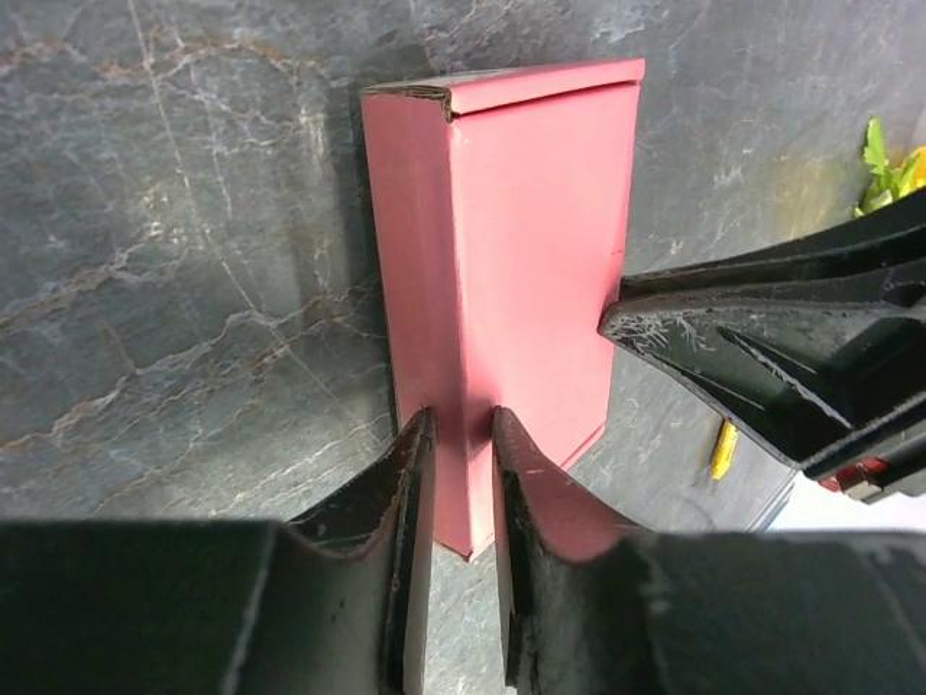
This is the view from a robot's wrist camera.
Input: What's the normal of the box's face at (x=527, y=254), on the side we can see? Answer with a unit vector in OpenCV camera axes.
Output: (0.75, 0.31, -0.59)
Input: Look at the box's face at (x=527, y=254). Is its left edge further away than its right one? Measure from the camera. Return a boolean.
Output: False
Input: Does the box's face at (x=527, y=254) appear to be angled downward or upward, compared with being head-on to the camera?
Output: Downward
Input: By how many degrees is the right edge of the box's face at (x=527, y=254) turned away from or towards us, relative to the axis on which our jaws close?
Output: Away from us by 49 degrees
